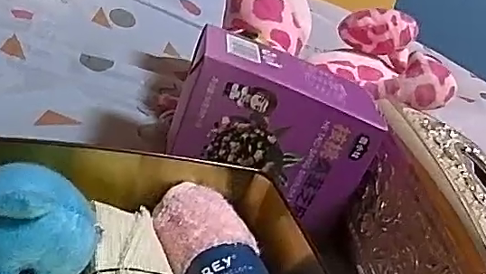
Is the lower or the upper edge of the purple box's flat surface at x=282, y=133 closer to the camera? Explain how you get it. Normal (right, down, forward): (0.03, 0.45, -0.89)
Result: the upper edge
